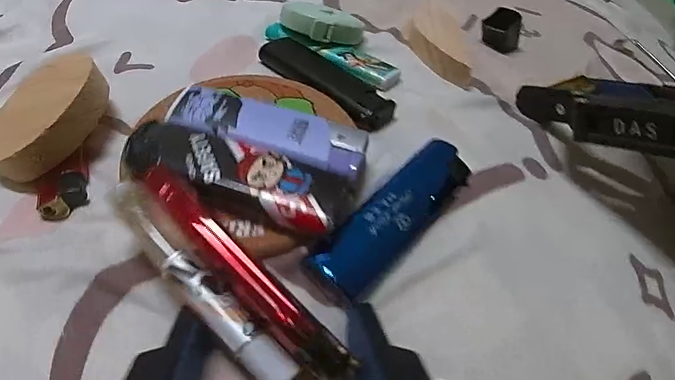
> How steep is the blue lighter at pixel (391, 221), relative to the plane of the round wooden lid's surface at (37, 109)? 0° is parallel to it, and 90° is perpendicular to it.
15 deg
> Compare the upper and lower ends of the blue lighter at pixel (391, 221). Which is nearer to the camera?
Lower
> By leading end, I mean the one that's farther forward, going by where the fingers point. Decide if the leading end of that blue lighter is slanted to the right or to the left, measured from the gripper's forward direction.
Right
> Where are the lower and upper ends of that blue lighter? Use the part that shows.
(325, 293) and (454, 146)
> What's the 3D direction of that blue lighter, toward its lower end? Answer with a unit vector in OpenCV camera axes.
[-0.60, 0.55, -0.58]
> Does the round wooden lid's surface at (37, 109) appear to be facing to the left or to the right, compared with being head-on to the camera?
Left
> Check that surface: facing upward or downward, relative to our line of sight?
Up
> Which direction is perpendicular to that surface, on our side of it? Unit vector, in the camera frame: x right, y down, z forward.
[-0.14, -0.55, -0.82]
